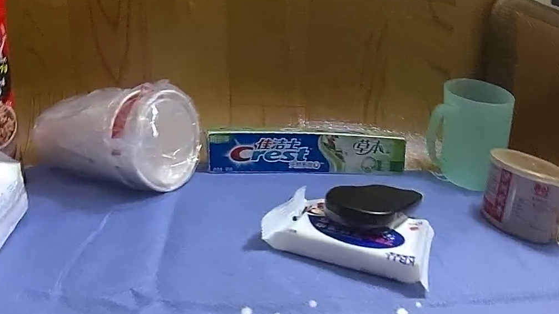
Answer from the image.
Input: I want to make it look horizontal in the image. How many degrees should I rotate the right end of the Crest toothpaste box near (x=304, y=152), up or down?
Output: 0°
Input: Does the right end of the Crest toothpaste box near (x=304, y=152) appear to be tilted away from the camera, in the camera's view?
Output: yes
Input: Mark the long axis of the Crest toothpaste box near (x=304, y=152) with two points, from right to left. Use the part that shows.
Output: (x=406, y=155) and (x=201, y=154)
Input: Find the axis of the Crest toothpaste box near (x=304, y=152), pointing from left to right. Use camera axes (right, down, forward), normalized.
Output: [0.99, -0.02, 0.16]
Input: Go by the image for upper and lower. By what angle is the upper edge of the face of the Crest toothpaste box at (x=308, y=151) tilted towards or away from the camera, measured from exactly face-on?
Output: 8° towards
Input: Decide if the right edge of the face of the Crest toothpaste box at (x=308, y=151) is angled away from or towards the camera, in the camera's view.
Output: away
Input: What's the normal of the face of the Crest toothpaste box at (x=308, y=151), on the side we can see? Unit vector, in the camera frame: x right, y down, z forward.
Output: [0.16, 0.15, -0.98]
